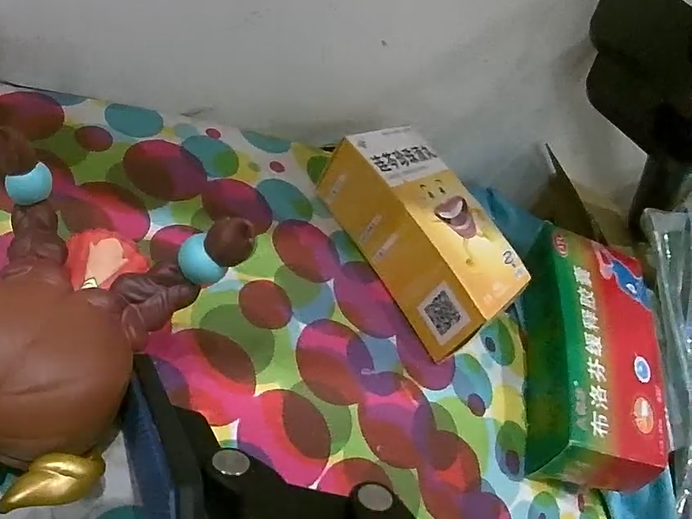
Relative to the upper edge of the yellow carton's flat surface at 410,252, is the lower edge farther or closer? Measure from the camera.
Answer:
farther
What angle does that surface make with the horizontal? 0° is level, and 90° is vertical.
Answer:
88°
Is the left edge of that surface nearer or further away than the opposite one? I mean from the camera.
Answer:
further away
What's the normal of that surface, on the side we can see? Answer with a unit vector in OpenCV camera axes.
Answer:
x=-0.63, y=0.20, z=-0.75
